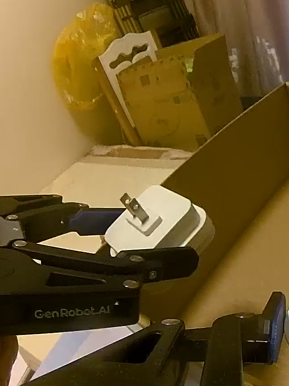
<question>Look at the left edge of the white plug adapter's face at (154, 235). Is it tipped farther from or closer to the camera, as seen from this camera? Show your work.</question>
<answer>Normal (right, down, forward): x=-0.50, y=-0.68, z=-0.53
Result: Farther from the camera</answer>
